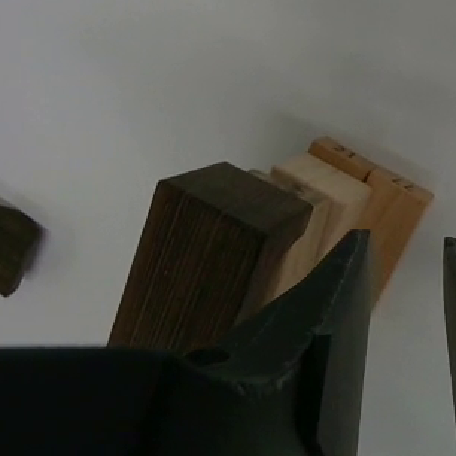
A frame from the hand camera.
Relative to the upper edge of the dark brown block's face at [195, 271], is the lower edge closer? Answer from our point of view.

nope

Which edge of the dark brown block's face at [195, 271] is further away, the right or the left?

left

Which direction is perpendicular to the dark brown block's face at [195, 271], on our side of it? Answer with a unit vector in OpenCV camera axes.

x=-0.48, y=0.25, z=-0.84

